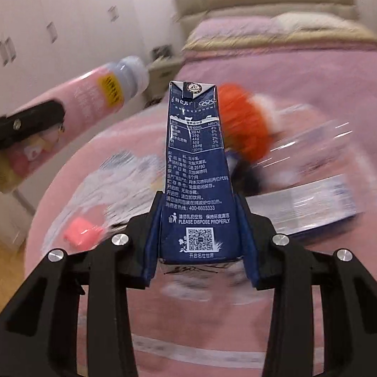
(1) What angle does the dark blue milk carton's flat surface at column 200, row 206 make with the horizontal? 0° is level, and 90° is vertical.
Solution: 20°.
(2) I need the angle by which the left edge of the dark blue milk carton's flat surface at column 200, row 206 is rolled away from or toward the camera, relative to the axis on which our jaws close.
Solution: 3° toward the camera.
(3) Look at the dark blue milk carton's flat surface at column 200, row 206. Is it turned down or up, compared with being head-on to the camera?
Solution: Up.
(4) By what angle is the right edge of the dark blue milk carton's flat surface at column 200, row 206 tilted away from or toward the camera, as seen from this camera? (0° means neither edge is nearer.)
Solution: 3° away from the camera.
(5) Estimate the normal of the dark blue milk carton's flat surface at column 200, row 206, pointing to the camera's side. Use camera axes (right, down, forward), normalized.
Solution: [0.00, -0.49, -0.87]
